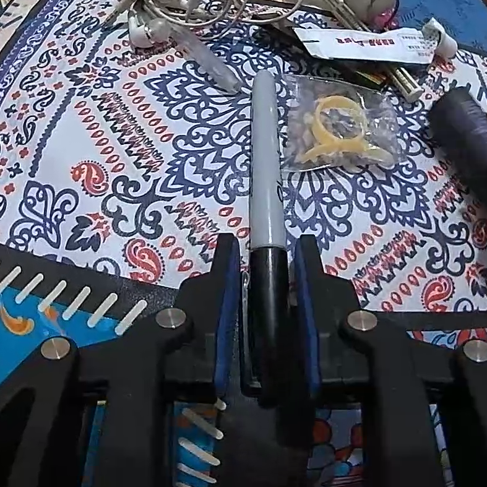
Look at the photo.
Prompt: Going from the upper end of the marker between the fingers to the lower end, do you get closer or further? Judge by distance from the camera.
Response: closer

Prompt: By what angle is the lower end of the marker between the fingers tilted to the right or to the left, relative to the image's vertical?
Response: right by 1 deg

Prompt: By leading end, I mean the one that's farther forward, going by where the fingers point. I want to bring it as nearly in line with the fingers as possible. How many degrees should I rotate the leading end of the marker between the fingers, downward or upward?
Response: turn it down by 37 deg

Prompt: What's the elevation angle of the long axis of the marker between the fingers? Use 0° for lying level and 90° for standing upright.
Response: 3 deg

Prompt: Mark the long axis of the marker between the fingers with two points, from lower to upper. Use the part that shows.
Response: (270, 406) and (263, 70)

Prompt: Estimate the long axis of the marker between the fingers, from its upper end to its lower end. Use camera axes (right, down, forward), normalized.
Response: x=-0.01, y=0.92, z=-0.40

